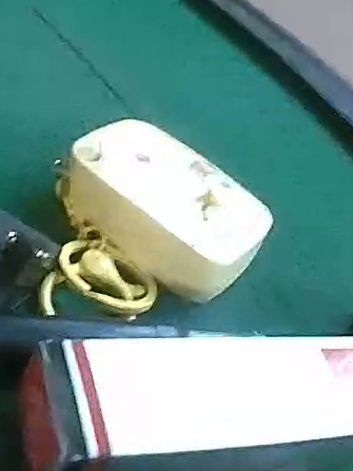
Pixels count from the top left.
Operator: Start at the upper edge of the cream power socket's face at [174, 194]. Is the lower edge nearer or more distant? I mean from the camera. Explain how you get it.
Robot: Normal (right, down, forward): x=0.37, y=-0.71, z=-0.60
Result: Nearer
